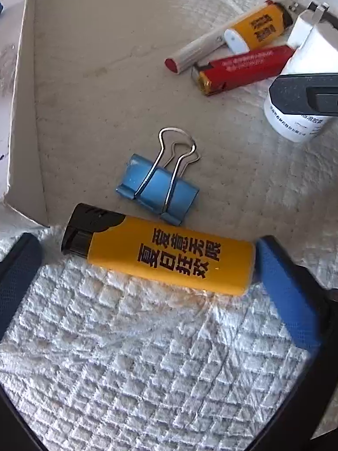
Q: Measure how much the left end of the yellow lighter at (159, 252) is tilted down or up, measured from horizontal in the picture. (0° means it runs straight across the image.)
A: 14° up
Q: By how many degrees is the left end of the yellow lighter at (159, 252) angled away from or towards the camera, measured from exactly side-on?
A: 0°
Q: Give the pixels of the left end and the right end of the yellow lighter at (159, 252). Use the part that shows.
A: (67, 225) and (253, 273)
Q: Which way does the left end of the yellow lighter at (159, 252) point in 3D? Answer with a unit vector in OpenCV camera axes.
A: x=-0.97, y=-0.25, z=-0.01
